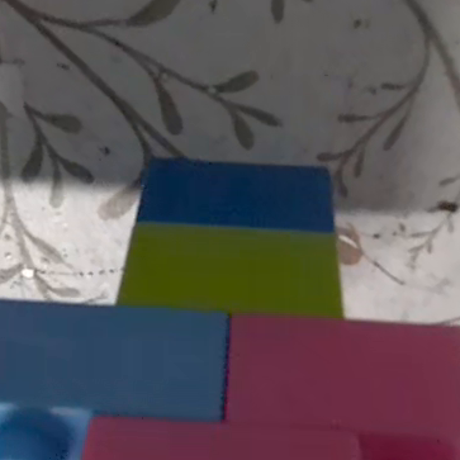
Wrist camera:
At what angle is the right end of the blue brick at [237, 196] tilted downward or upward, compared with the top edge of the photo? Down by 4 degrees.
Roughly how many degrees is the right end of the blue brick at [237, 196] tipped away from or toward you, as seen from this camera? Toward by 3 degrees.
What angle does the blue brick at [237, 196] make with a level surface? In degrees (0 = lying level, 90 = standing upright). 1 degree.
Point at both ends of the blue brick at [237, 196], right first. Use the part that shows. [337, 202] and [138, 190]
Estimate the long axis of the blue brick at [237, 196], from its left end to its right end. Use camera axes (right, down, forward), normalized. x=1.00, y=0.06, z=-0.06
